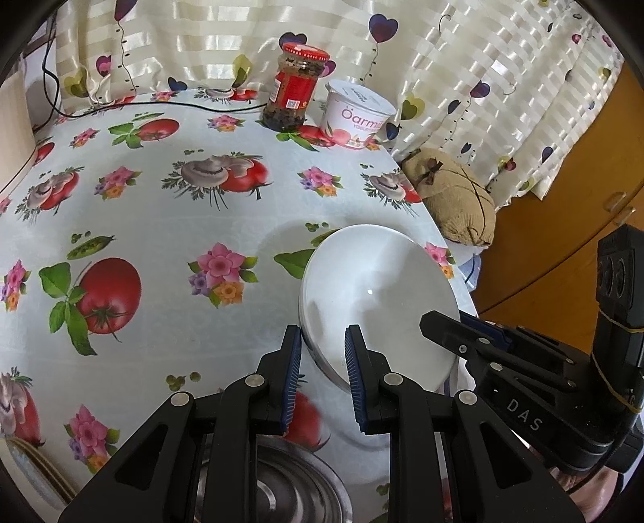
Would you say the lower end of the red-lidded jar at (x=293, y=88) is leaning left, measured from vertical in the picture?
Yes
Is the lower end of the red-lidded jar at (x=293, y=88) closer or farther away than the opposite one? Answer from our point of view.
Farther away
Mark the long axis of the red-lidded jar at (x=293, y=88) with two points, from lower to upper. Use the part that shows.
(x=278, y=131) and (x=310, y=46)
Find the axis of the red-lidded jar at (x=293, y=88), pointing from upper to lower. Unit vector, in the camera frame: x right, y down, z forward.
[-0.35, 0.49, 0.80]
